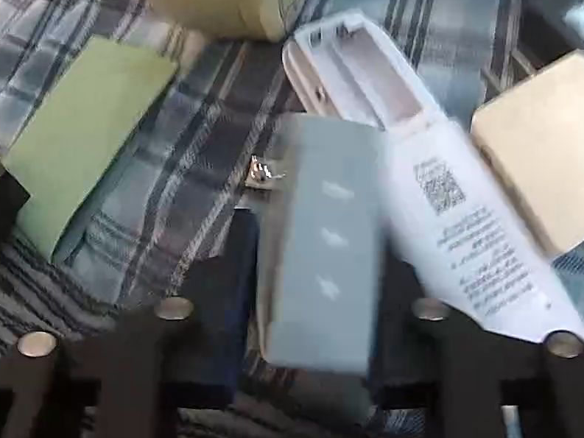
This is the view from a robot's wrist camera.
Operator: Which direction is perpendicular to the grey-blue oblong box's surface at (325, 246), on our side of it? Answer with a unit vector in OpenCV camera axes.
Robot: [0.14, -0.43, -0.89]
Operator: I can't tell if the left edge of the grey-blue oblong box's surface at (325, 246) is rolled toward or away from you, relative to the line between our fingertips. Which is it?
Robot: Toward
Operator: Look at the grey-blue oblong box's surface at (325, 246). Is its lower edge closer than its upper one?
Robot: Yes
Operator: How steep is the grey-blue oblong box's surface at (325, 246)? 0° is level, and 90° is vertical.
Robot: 26 degrees
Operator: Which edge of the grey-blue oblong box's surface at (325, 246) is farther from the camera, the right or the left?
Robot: Right
